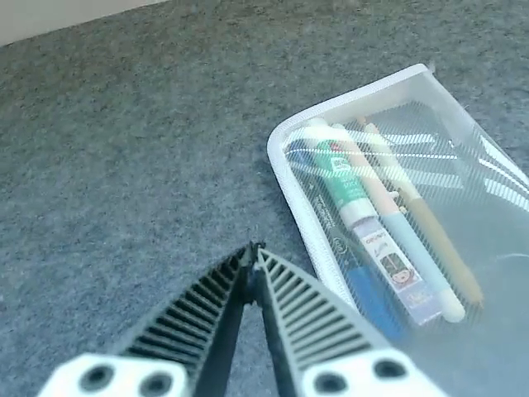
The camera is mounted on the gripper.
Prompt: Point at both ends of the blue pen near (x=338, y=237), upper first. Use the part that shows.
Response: (x=288, y=144) and (x=394, y=340)

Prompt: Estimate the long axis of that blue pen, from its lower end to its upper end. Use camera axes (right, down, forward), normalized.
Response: x=-0.32, y=-0.74, z=0.59

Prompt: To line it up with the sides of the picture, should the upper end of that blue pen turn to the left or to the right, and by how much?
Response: Turn it 28° right.

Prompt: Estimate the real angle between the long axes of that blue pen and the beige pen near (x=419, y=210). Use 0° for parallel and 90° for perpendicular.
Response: 4°.

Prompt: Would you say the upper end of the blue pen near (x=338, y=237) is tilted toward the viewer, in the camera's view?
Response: No.

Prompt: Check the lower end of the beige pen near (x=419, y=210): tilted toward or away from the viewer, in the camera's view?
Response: Toward.

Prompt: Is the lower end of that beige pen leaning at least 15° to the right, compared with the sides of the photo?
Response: Yes.

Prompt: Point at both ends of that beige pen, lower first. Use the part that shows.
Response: (x=480, y=305) and (x=365, y=125)

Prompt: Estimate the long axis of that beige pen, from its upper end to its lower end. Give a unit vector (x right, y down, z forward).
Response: x=0.25, y=0.76, z=-0.60

